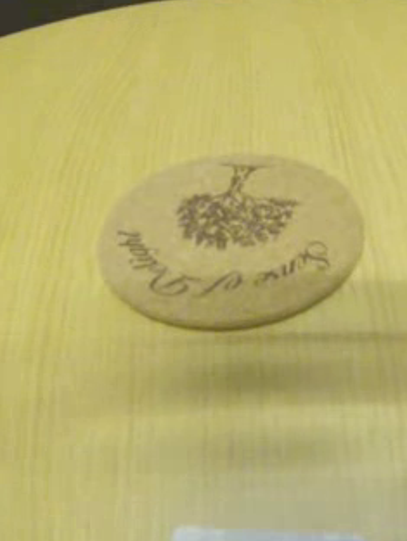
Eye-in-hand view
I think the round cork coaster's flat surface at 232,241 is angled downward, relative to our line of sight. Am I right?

no

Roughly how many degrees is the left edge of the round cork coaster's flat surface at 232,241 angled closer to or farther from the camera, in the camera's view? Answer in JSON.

{"direction": "farther", "degrees": 6}

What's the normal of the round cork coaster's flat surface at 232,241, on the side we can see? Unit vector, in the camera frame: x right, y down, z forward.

x=-0.13, y=-0.61, z=-0.78

